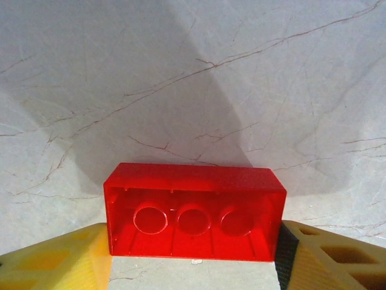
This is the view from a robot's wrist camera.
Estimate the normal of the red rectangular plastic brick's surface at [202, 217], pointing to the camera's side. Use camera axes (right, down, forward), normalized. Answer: x=-0.03, y=0.16, z=-0.99
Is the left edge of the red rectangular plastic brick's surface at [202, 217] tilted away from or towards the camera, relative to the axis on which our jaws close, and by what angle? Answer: away by 2°
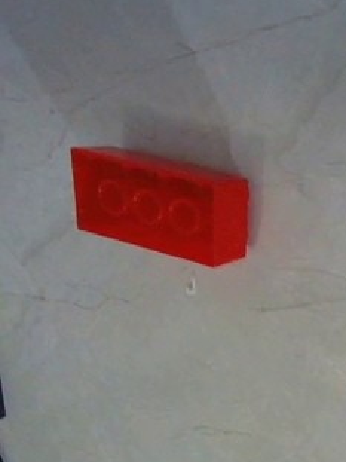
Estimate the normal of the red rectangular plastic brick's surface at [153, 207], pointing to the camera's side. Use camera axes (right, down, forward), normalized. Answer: x=-0.65, y=0.09, z=-0.76
